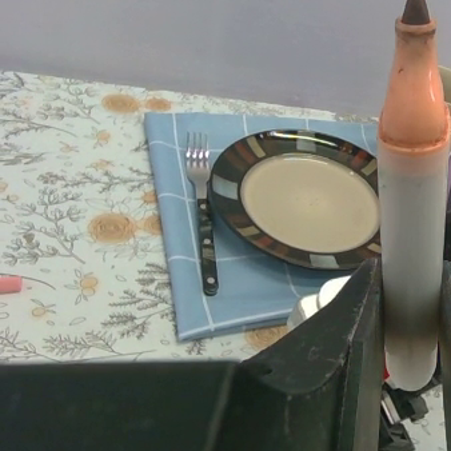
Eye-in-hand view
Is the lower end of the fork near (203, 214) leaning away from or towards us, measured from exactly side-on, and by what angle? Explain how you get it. Ends: lower (211, 295); upper (195, 132)
Axis, upper to lower (right, down, forward): [0.10, 0.74, -0.66]
Result: towards by 44 degrees
